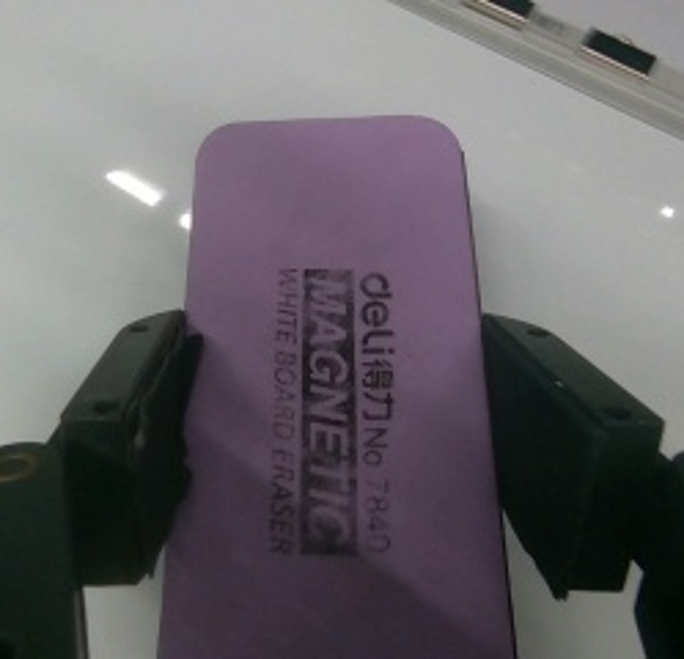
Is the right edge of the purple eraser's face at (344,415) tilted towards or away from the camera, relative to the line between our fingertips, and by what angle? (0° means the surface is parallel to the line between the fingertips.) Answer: 6° towards the camera.
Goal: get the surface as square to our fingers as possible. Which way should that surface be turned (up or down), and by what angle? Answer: Turn it 36° down.
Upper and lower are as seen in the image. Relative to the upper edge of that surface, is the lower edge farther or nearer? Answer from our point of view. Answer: Nearer.
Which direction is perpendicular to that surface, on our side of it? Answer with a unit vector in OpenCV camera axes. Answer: x=0.01, y=-0.30, z=-0.95
